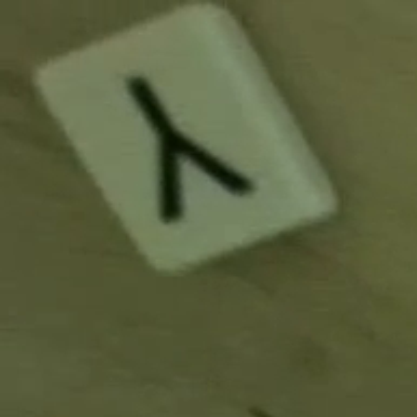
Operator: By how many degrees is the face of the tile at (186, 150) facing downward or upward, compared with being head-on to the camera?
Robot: downward by 7 degrees
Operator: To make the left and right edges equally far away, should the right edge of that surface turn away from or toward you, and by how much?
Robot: turn it away from me by 35 degrees
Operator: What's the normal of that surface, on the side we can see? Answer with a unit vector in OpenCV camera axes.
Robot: x=-0.56, y=0.12, z=-0.82
